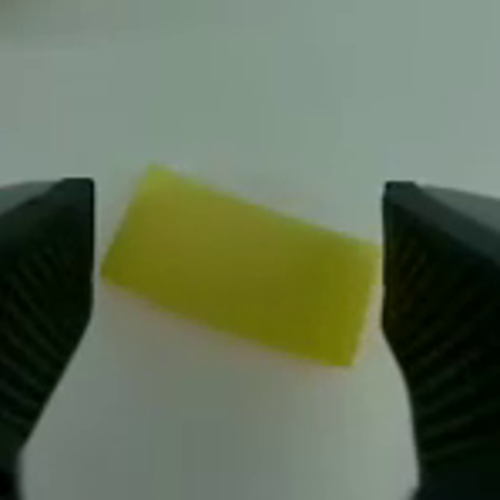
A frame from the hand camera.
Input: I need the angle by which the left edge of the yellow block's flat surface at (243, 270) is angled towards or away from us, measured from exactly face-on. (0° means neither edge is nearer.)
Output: 4 deg towards
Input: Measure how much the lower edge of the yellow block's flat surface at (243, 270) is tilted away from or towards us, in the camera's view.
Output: 3 deg away
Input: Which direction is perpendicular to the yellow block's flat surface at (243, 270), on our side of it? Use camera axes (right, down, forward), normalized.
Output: [0.09, 0.02, -1.00]
